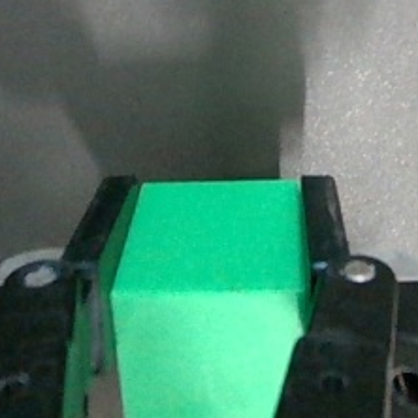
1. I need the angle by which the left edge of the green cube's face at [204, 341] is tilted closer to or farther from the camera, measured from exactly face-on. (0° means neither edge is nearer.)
farther from the camera by 7°
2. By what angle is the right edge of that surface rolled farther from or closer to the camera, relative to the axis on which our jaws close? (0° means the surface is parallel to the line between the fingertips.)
closer to the camera by 1°
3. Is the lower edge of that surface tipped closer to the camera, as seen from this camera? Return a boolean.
false
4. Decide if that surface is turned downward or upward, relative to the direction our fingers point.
downward
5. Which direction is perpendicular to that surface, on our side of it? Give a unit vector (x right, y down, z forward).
(-0.09, 0.55, -0.83)
